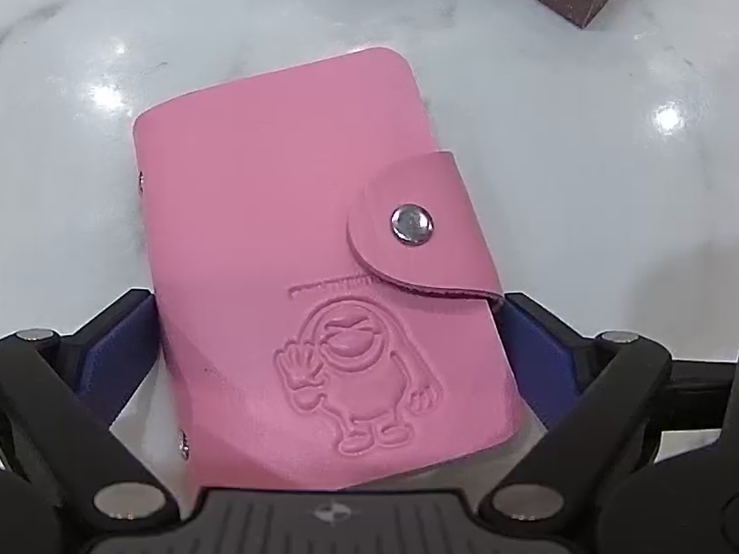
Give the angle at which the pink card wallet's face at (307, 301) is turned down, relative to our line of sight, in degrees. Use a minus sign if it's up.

-19

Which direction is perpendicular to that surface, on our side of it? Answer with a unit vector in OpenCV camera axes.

(-0.02, -0.35, -0.93)

